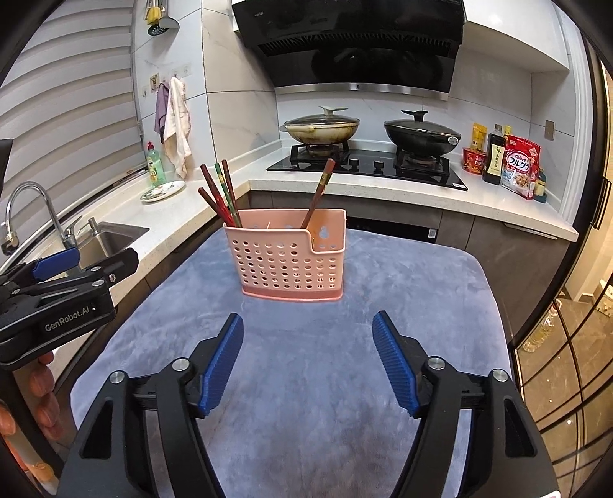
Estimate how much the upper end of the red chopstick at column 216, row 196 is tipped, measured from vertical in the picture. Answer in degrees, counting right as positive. -26
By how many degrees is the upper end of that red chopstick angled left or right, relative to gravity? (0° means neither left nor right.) Left by 13°
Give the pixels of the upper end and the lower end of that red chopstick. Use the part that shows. column 202, row 164 and column 232, row 227
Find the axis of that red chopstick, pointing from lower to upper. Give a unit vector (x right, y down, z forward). (-0.34, -0.83, -0.43)
